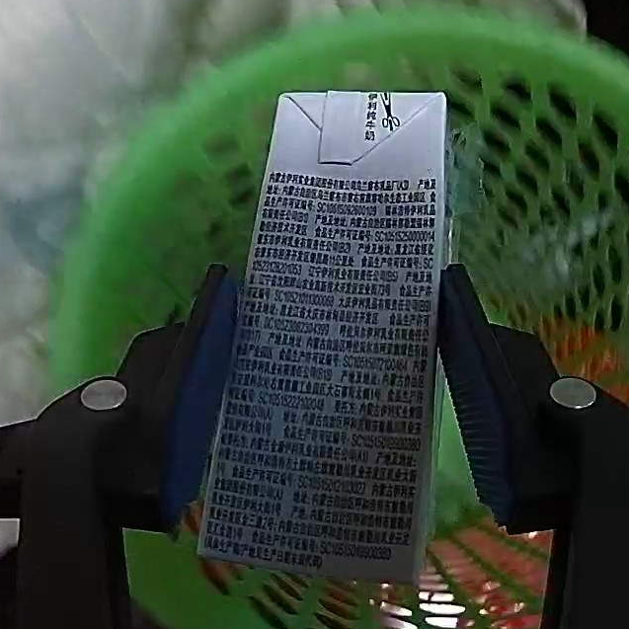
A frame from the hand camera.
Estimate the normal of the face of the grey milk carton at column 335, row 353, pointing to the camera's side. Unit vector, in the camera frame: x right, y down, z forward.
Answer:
[-0.12, -0.27, -0.96]
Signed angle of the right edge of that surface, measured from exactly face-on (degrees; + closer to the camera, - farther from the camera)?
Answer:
5
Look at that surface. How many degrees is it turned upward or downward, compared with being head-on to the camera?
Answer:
up by 12 degrees
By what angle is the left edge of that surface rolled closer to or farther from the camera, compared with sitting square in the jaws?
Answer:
farther by 6 degrees
